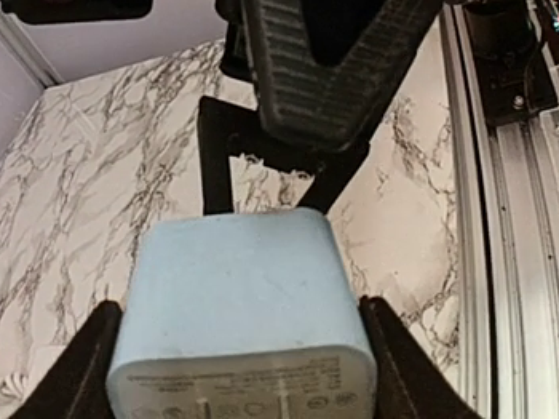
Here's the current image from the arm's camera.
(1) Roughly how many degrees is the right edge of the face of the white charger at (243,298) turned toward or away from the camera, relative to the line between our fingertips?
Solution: 4° toward
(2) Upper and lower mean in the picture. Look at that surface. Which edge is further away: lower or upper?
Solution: upper
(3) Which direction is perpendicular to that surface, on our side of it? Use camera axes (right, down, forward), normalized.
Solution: [-0.06, -0.86, -0.51]
